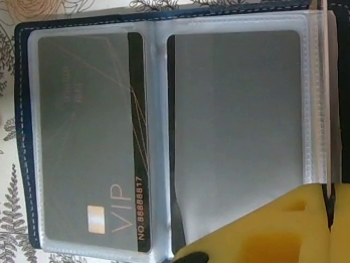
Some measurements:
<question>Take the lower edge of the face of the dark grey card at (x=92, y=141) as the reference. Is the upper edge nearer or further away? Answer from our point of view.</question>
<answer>nearer</answer>
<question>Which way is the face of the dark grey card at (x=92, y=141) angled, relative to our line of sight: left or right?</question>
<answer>left</answer>
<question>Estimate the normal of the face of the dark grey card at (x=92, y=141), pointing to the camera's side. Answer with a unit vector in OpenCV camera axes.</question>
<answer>x=-0.61, y=0.18, z=-0.77</answer>
